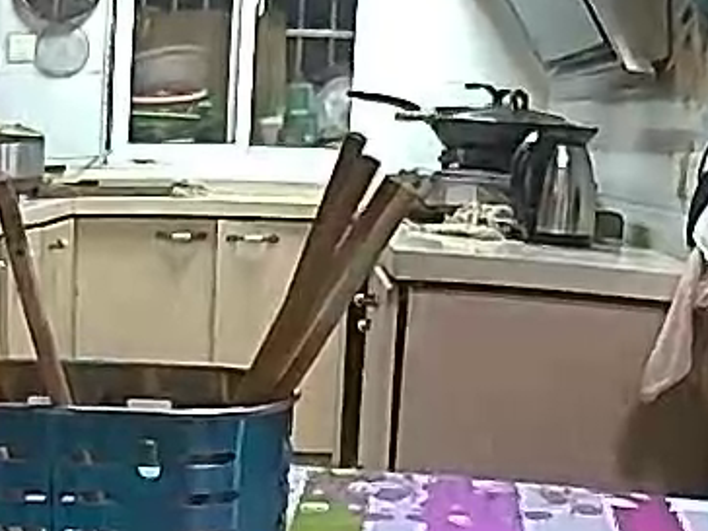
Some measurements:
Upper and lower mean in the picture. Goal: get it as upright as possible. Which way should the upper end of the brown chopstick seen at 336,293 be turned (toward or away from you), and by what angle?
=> turn it away from me by 5 degrees
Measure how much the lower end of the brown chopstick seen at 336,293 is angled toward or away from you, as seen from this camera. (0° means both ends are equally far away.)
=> away by 12 degrees
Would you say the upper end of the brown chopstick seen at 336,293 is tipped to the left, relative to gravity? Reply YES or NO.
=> NO
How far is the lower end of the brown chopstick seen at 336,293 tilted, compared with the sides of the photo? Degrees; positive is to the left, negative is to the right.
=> 31
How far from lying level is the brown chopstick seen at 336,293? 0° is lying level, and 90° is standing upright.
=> 62 degrees
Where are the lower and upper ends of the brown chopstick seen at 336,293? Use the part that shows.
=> 264,413 and 410,173
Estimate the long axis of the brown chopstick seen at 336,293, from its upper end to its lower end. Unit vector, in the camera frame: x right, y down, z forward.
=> [-0.51, 0.84, 0.17]
